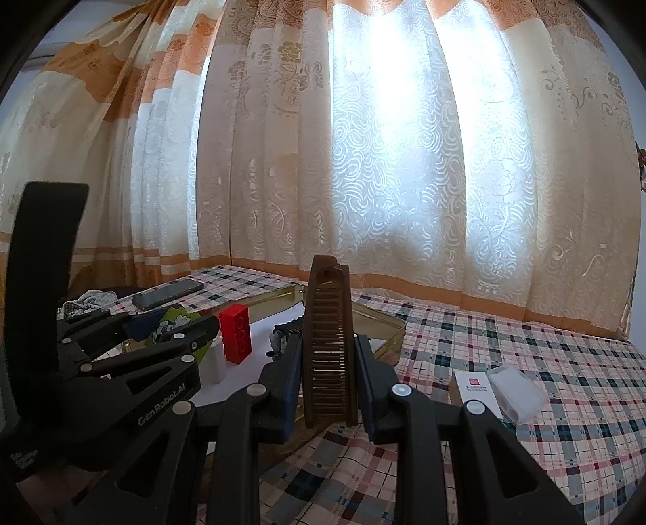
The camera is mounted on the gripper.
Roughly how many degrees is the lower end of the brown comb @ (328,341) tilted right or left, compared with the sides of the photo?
1° right
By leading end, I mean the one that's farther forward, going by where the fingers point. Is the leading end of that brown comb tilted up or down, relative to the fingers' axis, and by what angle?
37° up
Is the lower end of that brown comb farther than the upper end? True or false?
false
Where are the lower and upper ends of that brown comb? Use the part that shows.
(330,427) and (326,255)
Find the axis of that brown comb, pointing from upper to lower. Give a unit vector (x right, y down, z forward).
x=0.01, y=0.75, z=-0.66
